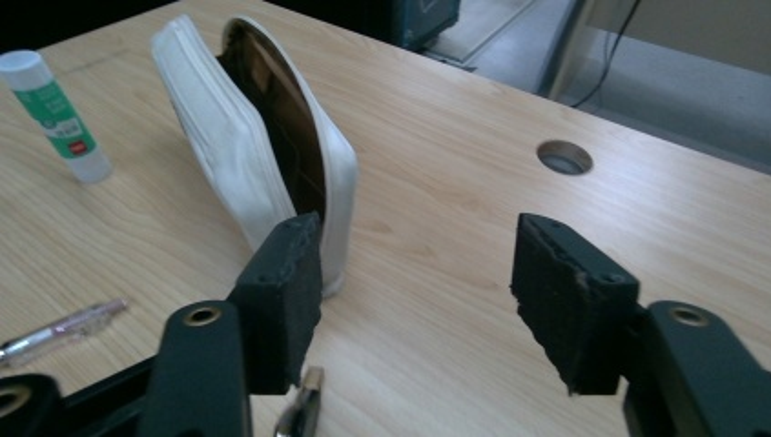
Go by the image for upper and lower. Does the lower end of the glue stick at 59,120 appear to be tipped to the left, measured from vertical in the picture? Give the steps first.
Ends: lower 99,179; upper 11,51
Result: No

